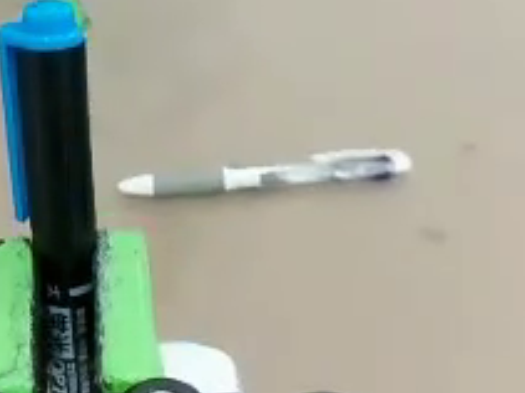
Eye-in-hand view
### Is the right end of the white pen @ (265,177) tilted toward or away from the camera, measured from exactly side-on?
away

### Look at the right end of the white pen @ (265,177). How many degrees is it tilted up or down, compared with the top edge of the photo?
6° up

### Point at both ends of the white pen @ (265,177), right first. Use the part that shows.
(411,160) and (118,192)

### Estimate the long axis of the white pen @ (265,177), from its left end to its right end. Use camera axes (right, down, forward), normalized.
[0.98, -0.10, 0.19]

